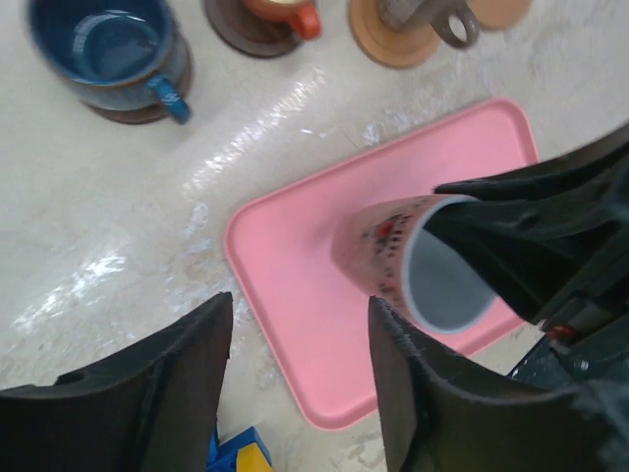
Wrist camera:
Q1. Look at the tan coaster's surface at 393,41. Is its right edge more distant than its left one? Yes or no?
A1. yes

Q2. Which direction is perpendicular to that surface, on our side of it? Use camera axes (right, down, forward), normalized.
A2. [0.23, 0.12, -0.97]

